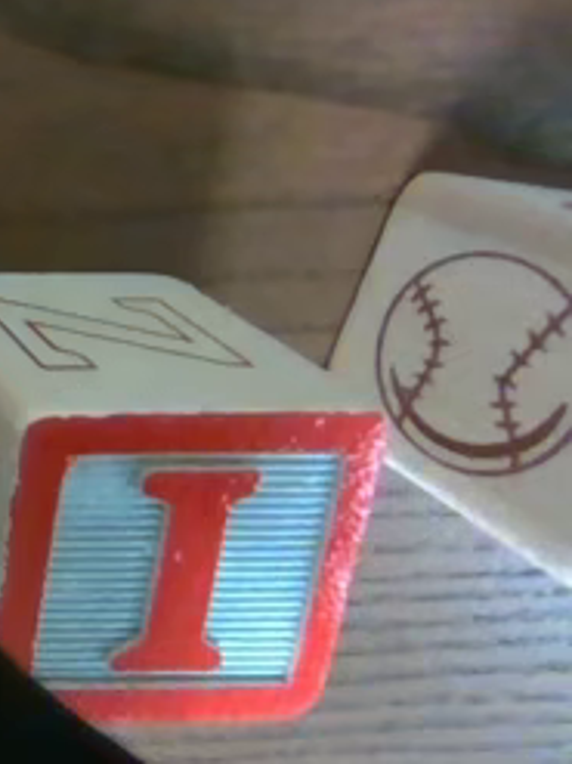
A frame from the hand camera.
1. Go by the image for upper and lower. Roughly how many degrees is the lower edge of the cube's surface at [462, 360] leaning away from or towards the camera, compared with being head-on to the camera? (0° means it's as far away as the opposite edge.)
towards by 11°
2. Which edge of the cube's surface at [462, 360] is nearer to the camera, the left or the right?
right
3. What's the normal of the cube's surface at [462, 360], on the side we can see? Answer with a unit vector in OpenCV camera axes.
[-0.77, -0.13, -0.62]
